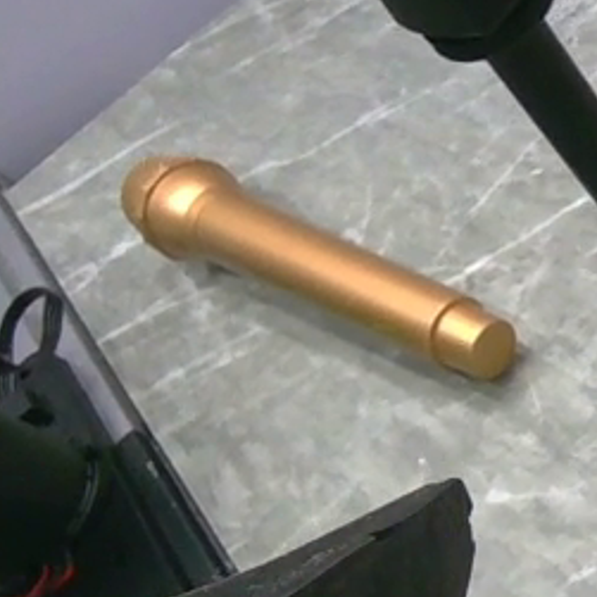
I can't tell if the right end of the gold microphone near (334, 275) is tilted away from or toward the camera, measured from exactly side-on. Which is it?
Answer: Toward the camera
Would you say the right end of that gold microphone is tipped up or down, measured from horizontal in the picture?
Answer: Down
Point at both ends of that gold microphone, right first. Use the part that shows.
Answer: (514, 358) and (126, 178)
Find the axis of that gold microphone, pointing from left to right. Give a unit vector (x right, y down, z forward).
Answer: [0.58, 0.30, -0.76]
